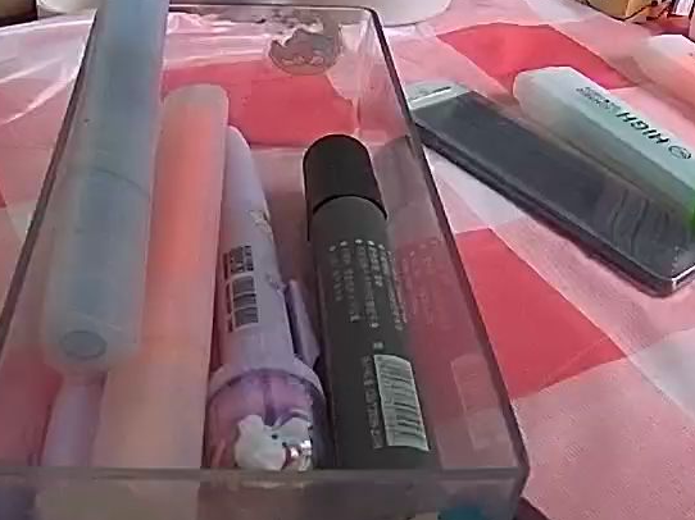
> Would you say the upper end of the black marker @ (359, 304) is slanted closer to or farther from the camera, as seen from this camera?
farther
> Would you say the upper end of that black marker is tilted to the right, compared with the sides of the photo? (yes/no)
no
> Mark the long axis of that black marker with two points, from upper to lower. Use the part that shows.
(331, 135) and (383, 473)
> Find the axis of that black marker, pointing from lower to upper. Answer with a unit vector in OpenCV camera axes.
(-0.08, -0.55, 0.83)
